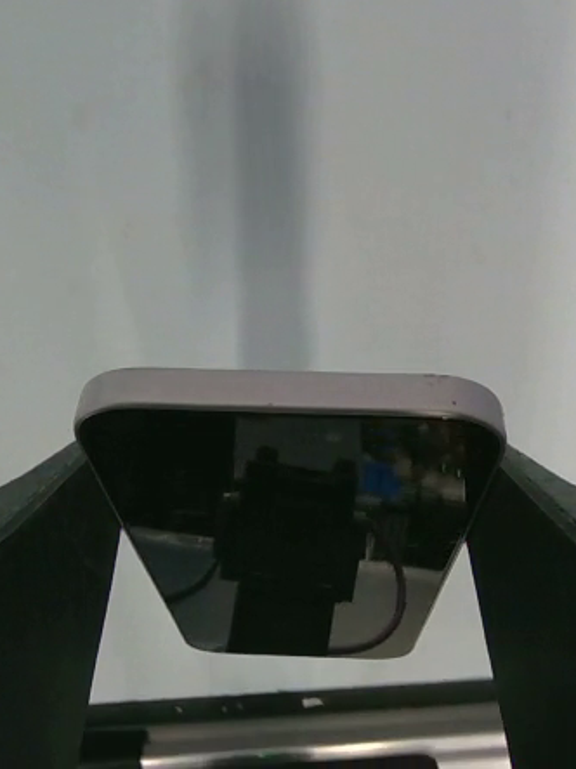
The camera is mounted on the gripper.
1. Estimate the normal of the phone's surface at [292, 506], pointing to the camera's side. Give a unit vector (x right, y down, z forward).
(-0.04, 0.79, -0.61)
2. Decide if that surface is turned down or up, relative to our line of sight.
Down.
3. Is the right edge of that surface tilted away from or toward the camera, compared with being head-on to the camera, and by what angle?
4 degrees toward the camera.
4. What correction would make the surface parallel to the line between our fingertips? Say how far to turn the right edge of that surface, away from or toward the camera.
Turn it 2 degrees away from the camera.
